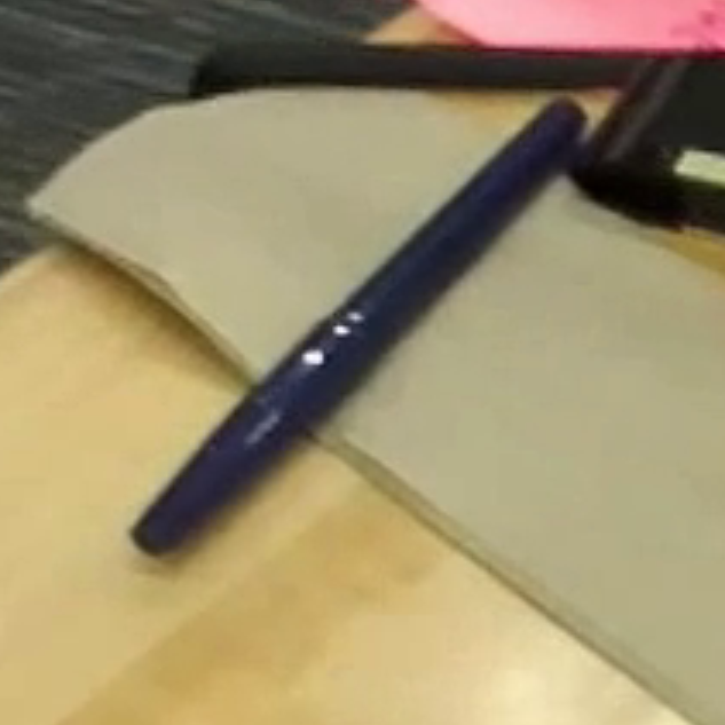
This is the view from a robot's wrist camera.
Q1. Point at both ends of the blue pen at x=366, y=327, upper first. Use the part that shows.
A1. x=582, y=111 and x=143, y=551

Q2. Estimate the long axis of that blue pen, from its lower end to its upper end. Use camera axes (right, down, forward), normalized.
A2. x=0.57, y=-0.62, z=0.55

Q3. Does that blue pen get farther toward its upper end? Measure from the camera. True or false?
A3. True.

